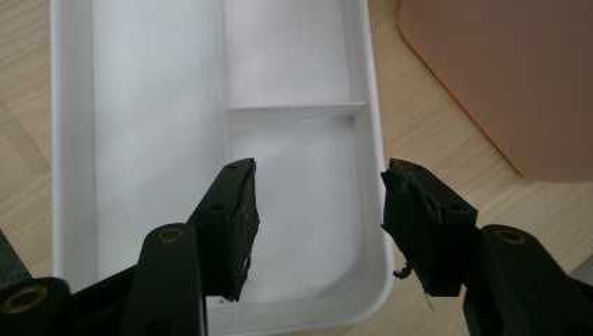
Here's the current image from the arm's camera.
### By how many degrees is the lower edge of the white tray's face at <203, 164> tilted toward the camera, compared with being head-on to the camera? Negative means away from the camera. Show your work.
Normal (right, down, forward): x=0.10, y=-0.09, z=-0.99
Result: 6

